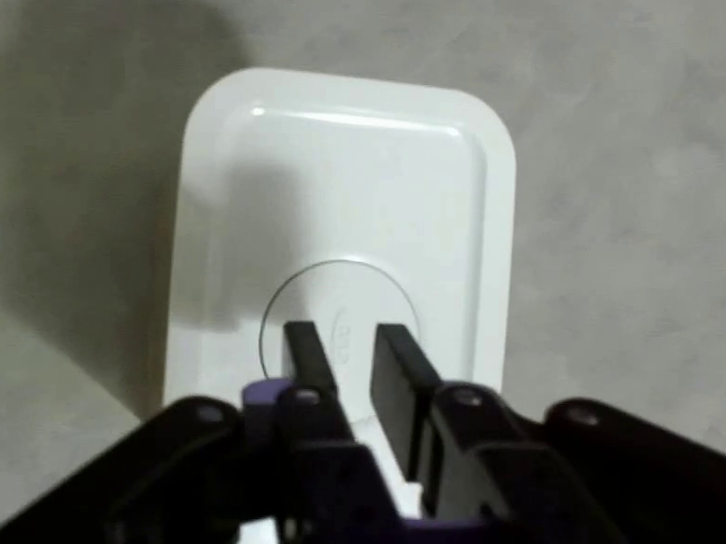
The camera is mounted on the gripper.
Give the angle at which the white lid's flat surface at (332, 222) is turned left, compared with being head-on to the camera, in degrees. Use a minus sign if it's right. -19
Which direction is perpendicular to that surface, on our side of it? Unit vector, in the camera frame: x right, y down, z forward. [0.36, 0.00, -0.93]
